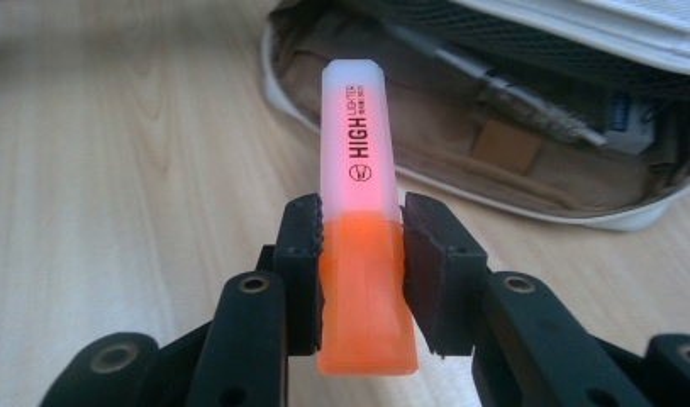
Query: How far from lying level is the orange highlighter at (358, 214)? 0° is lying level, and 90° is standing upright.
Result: 2°
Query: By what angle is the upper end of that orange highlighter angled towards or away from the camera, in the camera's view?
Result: Away by 34°
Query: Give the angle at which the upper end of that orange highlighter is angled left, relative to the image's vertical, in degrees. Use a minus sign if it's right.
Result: 4
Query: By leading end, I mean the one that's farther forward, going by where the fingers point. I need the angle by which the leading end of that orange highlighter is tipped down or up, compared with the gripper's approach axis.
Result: Up by 41°
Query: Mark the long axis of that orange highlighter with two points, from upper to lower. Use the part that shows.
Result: (347, 59) and (369, 375)
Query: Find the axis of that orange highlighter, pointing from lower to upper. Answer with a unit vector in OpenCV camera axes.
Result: (-0.04, -0.86, 0.51)
